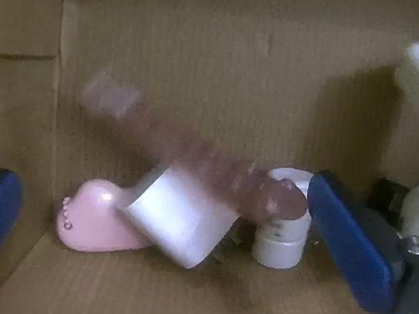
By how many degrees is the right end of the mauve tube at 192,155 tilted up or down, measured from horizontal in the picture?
32° down
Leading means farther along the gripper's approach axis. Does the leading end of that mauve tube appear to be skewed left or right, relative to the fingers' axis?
Left
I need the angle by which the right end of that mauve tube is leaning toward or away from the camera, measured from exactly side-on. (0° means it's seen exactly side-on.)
11° toward the camera
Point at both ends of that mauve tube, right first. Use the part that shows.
301,219 and 86,85
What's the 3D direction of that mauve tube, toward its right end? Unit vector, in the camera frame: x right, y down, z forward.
(0.84, 0.52, -0.12)
